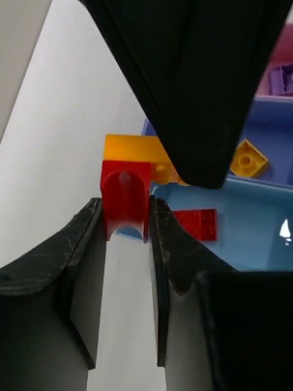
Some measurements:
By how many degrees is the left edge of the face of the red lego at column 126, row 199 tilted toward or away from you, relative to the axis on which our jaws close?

Toward by 1°.

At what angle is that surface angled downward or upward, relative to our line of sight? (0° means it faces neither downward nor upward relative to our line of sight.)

Down by 37°.

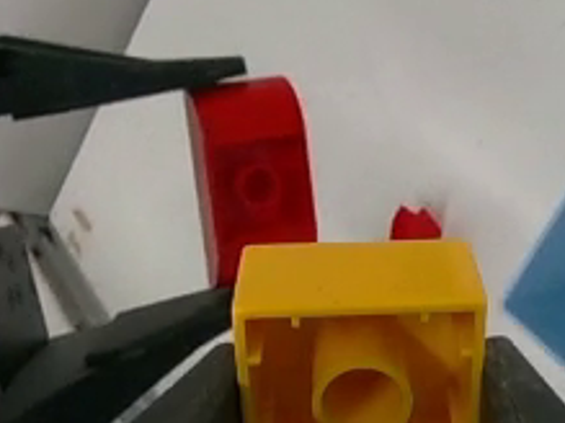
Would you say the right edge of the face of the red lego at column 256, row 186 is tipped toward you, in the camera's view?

Nope.

